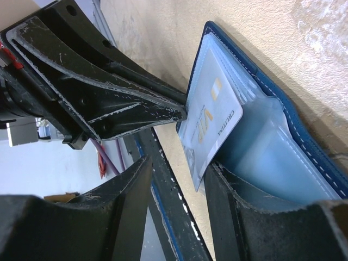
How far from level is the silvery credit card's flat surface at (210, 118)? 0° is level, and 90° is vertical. 10°
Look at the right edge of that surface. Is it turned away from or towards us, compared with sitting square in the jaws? towards
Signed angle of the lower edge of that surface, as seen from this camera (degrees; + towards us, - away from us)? -5
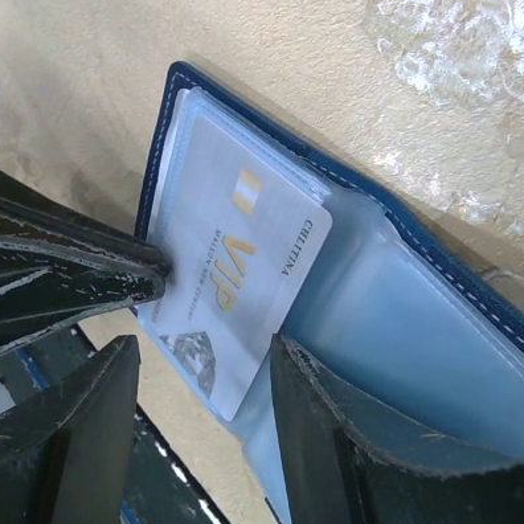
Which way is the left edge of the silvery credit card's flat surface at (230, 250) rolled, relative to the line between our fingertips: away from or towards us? away
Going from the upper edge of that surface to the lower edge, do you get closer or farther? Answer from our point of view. farther
